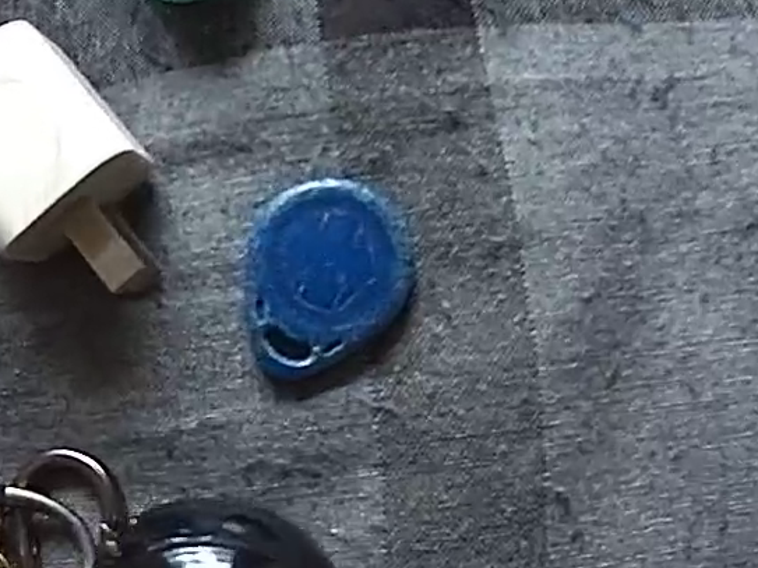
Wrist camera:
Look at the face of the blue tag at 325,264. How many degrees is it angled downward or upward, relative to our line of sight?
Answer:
8 degrees up.
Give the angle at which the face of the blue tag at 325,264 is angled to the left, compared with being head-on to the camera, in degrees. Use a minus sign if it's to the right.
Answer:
-3
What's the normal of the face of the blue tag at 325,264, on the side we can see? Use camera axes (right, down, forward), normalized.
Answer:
(0.11, -0.12, -0.99)
